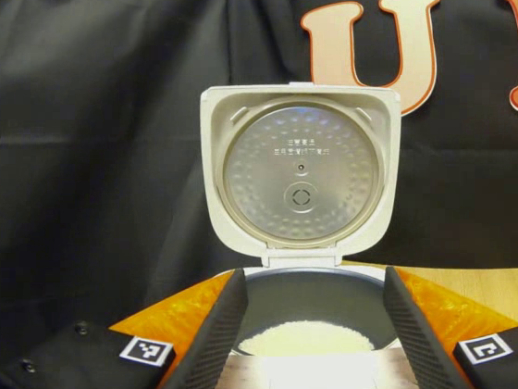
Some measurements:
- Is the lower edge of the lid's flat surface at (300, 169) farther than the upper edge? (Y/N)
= Y
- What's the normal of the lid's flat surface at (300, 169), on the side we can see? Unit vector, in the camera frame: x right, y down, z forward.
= (-0.17, 0.36, -0.92)
